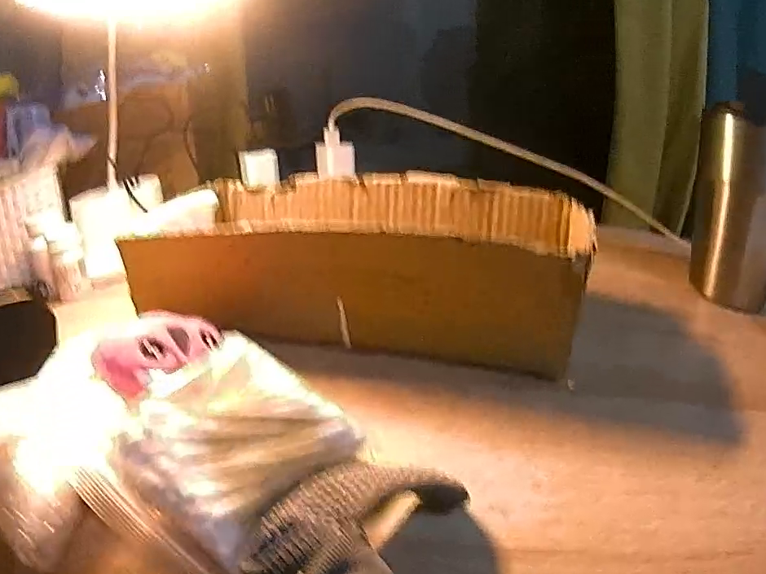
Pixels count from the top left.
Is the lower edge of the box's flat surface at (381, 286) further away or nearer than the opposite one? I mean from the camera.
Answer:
further away
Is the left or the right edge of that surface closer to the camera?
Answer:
right
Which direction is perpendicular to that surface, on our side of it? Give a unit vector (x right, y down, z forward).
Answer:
(-0.29, 0.50, -0.82)
